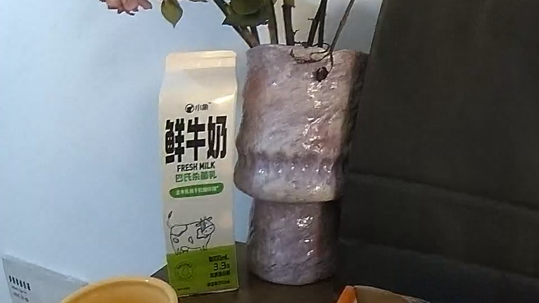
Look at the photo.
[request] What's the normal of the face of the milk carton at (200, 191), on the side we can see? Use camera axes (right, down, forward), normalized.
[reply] x=0.16, y=0.16, z=-0.97
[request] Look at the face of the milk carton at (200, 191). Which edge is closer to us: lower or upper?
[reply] the upper edge
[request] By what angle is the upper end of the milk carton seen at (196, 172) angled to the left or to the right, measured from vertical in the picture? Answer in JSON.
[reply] {"direction": "none", "degrees": 0}
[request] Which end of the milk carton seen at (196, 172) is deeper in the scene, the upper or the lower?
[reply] the lower end
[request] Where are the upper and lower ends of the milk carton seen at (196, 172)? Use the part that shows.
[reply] (203, 51) and (204, 293)
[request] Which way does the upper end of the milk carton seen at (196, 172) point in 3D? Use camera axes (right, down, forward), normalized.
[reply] x=0.02, y=-0.99, z=-0.13
